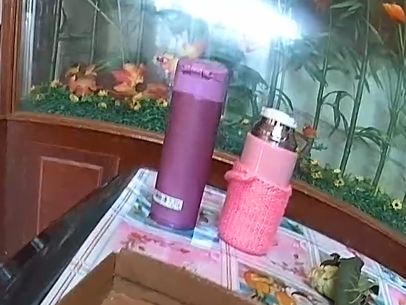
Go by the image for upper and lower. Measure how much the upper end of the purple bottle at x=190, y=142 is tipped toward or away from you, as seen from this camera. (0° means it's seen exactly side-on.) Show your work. Ends: upper x=204, y=58; lower x=170, y=227
Axis, lower to upper (right, down, forward): x=0.25, y=-0.96, z=-0.13
Result: Toward by 7 degrees
